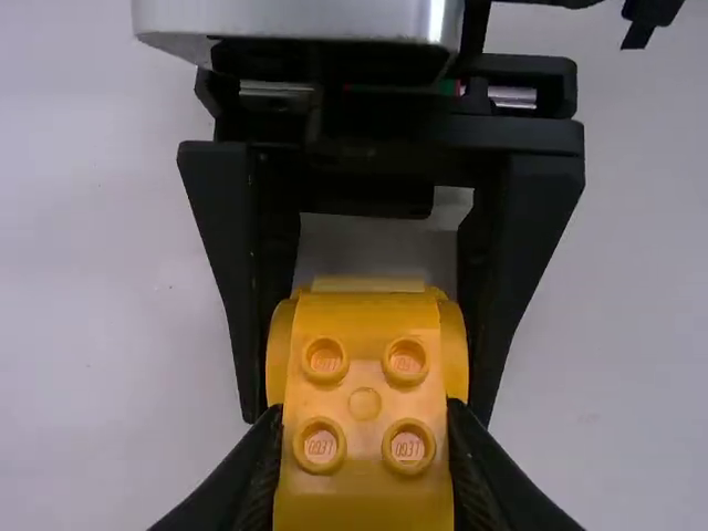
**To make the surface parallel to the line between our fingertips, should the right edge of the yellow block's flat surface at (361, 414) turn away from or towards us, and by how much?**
0 deg

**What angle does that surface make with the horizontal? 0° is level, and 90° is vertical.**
2 deg

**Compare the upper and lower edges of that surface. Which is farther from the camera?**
the upper edge

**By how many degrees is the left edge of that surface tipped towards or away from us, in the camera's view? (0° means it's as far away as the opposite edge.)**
away from us by 1 deg

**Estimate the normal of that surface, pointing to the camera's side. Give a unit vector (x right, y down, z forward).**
(-0.03, -0.47, -0.88)

